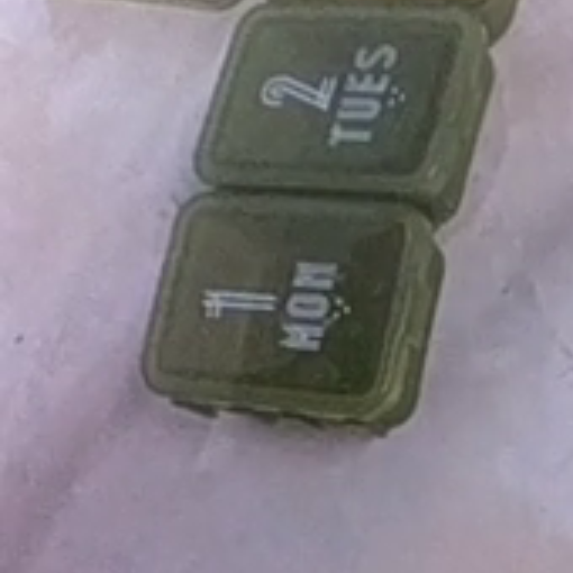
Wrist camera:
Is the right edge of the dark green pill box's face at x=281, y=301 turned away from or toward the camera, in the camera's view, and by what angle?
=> Toward the camera by 26 deg.
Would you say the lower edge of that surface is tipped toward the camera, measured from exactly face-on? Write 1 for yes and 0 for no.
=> 1
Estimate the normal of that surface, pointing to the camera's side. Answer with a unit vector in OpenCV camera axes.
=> x=-0.42, y=-0.28, z=-0.86
